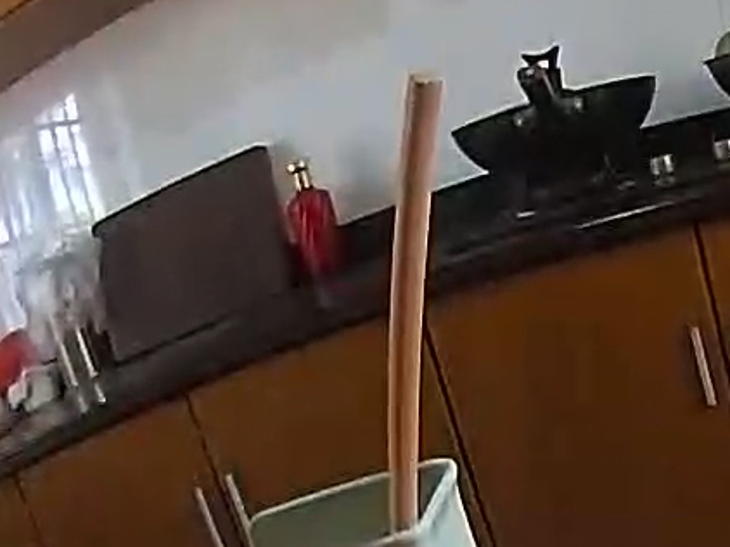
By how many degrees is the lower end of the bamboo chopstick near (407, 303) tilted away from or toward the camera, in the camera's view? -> 28° away from the camera
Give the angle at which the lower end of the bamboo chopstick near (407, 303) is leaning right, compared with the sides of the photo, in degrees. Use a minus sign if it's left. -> -3
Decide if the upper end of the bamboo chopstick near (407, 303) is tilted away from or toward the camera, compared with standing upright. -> toward the camera
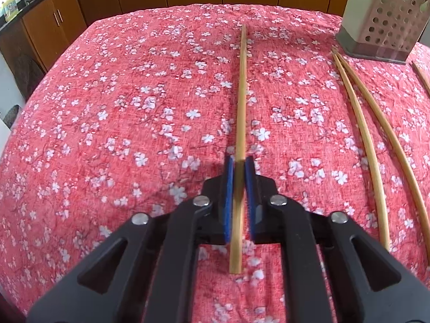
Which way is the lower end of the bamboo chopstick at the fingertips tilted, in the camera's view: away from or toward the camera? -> toward the camera
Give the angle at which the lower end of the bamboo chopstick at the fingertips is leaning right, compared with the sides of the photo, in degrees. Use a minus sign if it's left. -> -2
